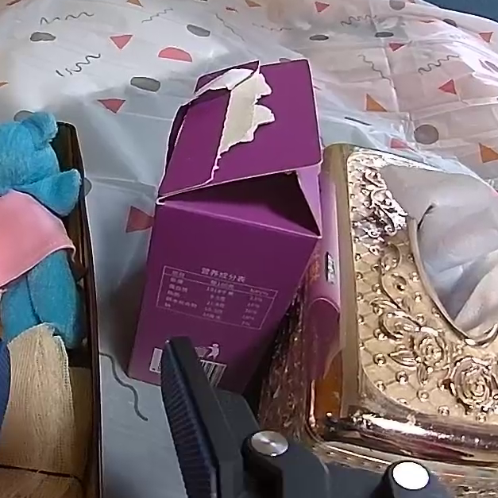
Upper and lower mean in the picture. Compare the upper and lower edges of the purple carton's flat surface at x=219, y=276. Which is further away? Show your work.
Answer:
Normal (right, down, forward): x=-0.03, y=0.67, z=-0.75
Result: Lower
